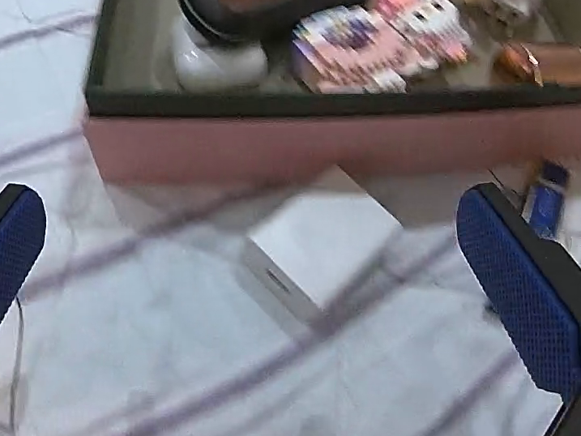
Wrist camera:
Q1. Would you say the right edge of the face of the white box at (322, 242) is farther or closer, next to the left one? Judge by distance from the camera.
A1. Farther.

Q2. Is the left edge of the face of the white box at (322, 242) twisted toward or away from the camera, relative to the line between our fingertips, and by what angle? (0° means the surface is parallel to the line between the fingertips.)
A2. 6 degrees toward.

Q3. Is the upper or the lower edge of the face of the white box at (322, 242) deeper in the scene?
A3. Upper.

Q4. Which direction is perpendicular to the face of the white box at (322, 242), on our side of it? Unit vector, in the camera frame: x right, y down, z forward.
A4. x=0.19, y=-0.44, z=-0.88

